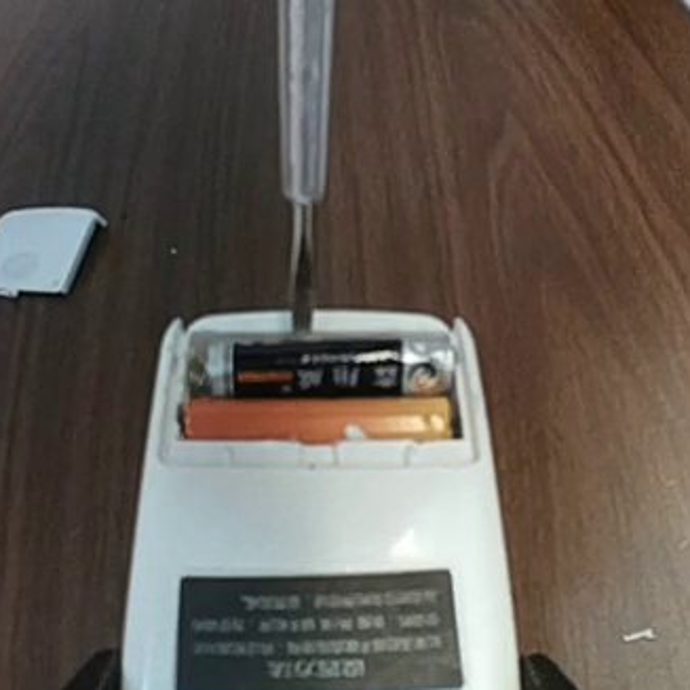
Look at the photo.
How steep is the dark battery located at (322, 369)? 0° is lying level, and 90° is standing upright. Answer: 15 deg.
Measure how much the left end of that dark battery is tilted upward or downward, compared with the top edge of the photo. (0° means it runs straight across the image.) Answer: 0 deg.
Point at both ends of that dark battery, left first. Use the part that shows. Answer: (188, 369) and (456, 367)
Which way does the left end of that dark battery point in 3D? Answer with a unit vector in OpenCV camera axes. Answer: x=-1.00, y=0.01, z=-0.02
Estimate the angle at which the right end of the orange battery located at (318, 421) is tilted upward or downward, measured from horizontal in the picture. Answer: 0 deg.
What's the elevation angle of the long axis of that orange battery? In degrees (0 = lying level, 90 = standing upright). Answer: 18 deg.
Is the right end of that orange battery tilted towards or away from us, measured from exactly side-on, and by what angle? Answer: Away from us by 2 deg.
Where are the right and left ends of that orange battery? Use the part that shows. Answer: (452, 419) and (184, 420)
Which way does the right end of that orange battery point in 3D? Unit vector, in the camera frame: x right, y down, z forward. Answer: x=1.00, y=0.00, z=0.08
